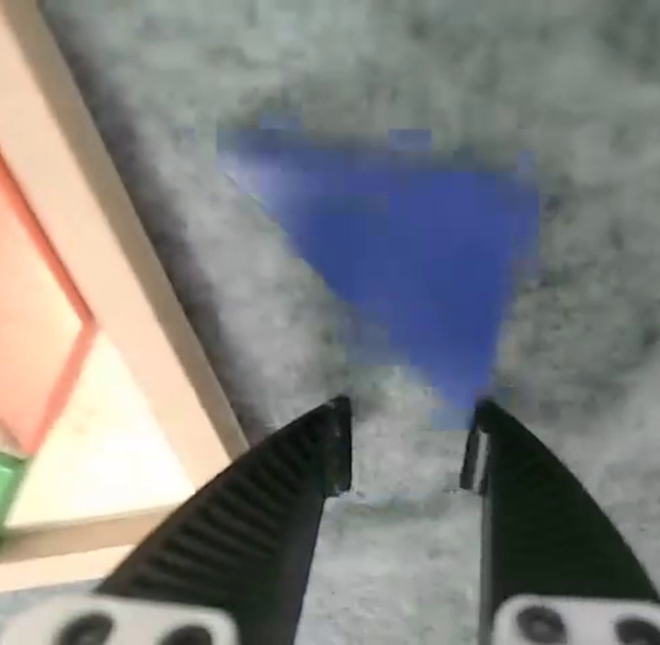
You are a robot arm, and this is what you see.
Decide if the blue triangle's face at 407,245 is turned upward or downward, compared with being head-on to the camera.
Downward
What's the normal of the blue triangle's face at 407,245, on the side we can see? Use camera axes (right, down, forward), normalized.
[-0.12, 0.59, -0.80]
